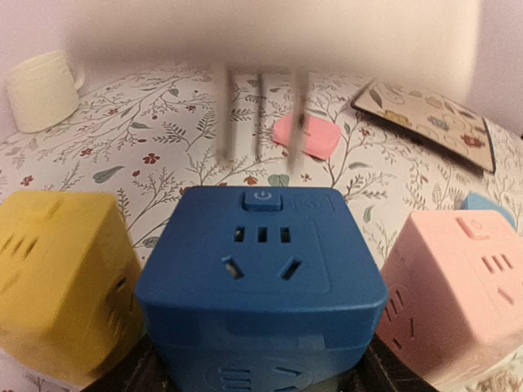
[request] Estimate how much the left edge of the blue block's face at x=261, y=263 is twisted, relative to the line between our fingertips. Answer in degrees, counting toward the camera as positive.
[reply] 1
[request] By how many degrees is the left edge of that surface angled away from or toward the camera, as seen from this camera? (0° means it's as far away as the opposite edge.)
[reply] 2° toward
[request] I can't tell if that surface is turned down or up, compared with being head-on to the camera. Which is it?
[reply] Up
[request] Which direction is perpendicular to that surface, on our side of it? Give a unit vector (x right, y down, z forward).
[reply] (0.02, -0.80, -0.60)
